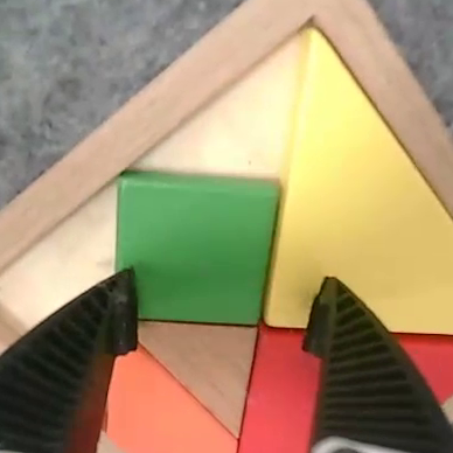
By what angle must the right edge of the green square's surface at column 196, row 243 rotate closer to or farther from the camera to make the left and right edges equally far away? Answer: Turn it closer to the camera by 4 degrees.
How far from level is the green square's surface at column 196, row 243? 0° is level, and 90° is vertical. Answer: 1 degree.
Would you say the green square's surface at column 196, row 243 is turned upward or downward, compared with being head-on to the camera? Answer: Down.
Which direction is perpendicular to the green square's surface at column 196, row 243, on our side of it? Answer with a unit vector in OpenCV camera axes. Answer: [0.12, 0.37, -0.92]
